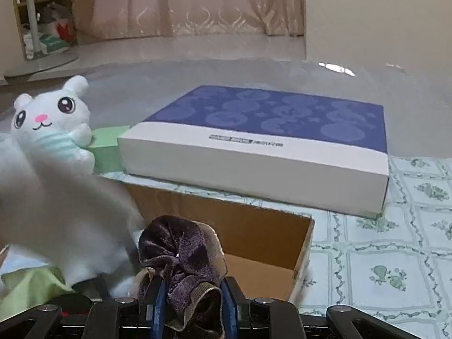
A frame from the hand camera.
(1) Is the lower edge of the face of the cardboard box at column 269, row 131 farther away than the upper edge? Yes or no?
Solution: no
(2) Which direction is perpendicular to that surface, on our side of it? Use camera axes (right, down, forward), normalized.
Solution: (-0.04, -0.88, -0.48)
